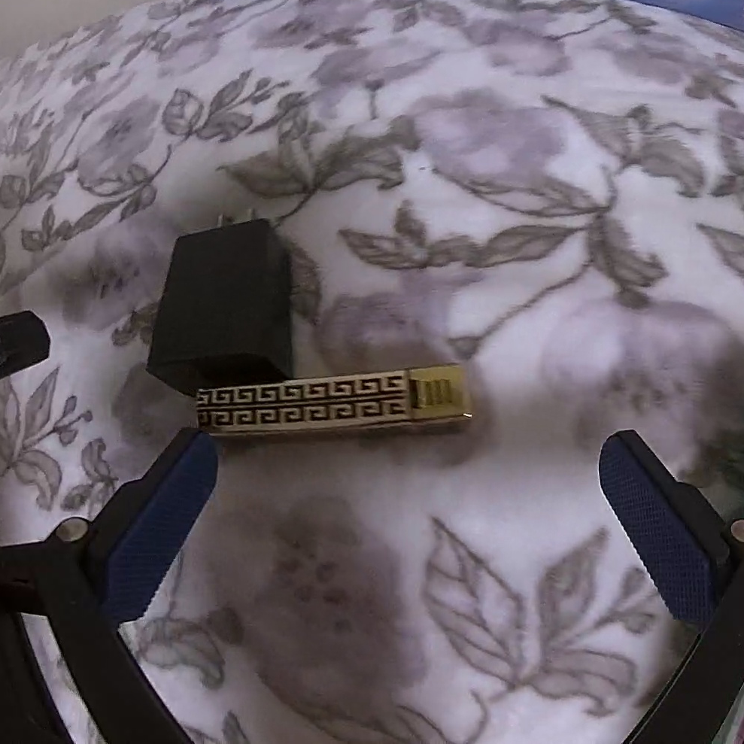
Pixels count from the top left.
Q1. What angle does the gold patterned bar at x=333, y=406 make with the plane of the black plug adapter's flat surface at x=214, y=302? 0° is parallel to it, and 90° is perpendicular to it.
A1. 2°

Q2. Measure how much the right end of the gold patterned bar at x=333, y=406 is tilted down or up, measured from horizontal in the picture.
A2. Up by 4°

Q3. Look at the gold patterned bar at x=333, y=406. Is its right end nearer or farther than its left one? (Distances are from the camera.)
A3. Nearer

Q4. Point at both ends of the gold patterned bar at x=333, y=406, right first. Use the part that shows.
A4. x=469, y=393 and x=197, y=414

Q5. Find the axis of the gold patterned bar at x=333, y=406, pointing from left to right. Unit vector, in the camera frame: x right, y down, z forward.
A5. [0.99, -0.10, -0.13]

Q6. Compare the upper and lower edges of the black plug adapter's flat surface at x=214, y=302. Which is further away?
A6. Upper

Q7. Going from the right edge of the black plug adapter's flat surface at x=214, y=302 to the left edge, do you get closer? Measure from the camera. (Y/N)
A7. N

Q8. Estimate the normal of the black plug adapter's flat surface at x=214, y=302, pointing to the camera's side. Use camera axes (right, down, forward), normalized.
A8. [-0.19, -0.38, -0.91]

